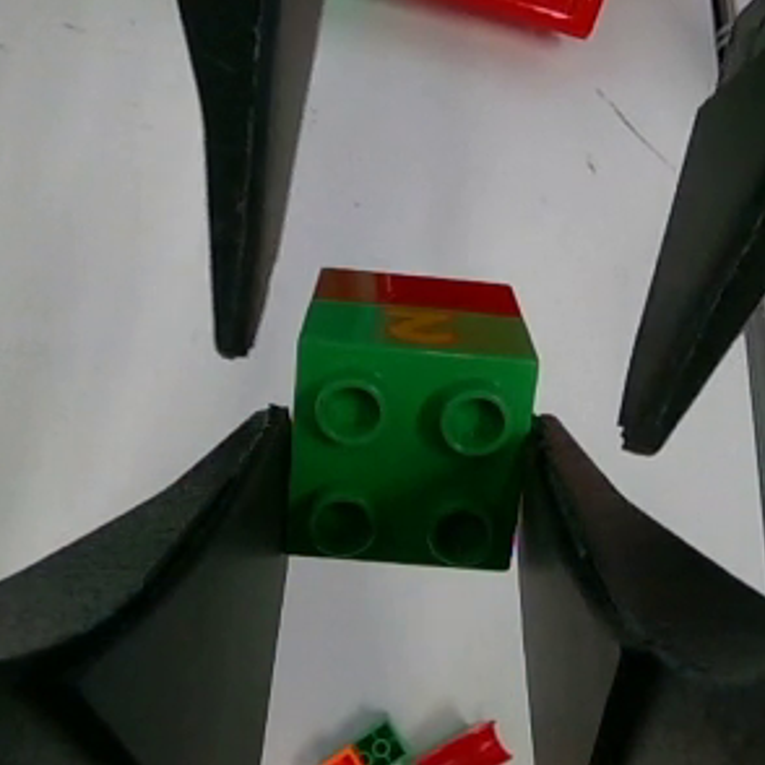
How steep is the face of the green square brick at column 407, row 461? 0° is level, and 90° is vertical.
44 degrees
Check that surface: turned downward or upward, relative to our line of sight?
Down
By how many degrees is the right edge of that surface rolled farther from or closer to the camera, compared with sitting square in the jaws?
Farther by 1 degree
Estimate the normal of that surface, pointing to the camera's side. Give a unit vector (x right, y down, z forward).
[-0.05, 0.30, -0.95]
